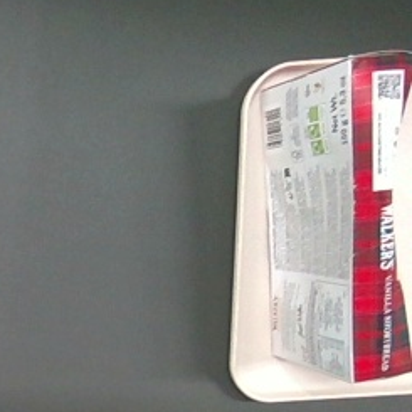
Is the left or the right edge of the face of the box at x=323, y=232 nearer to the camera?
Right

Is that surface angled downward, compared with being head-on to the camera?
Yes

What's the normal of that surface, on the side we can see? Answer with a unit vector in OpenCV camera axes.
(-0.94, 0.10, -0.34)

